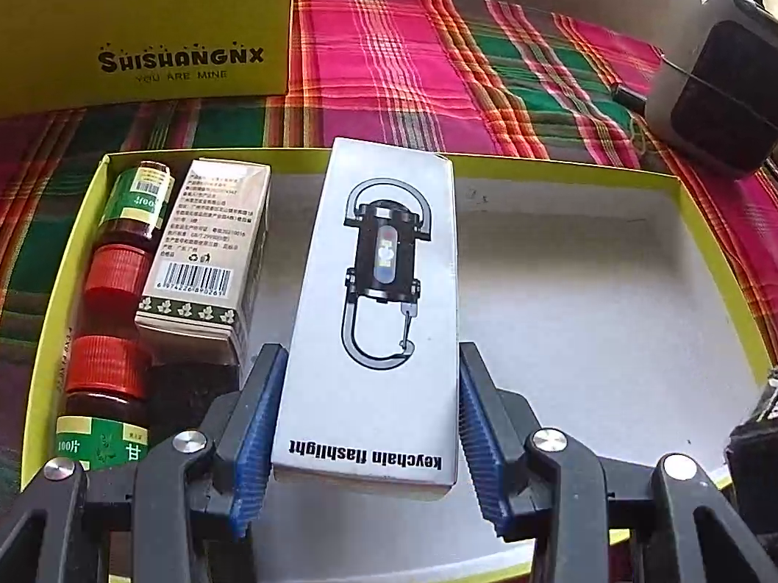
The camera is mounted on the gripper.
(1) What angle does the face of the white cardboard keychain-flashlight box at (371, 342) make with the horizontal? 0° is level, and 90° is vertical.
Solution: 2 degrees
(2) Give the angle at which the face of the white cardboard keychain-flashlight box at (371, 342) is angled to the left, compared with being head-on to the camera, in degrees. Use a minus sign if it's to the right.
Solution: -10
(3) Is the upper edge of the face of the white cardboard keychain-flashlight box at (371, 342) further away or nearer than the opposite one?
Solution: further away
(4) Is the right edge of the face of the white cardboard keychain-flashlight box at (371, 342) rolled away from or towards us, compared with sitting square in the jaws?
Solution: away from us
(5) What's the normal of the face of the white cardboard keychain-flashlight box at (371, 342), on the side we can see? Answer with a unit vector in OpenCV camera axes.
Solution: [0.19, -0.48, -0.85]
